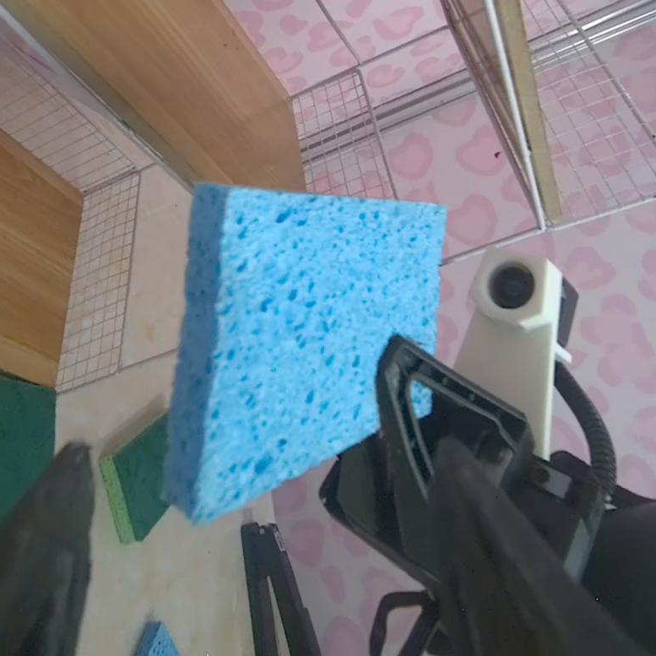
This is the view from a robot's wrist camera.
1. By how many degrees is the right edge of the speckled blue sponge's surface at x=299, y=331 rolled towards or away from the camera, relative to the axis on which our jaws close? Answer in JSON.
{"direction": "away", "degrees": 46}
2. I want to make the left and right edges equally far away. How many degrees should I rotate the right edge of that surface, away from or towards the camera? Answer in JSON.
{"turn": "towards", "degrees": 53}
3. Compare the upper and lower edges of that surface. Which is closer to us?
the upper edge
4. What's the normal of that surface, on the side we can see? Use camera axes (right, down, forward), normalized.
[0.81, 0.24, -0.54]
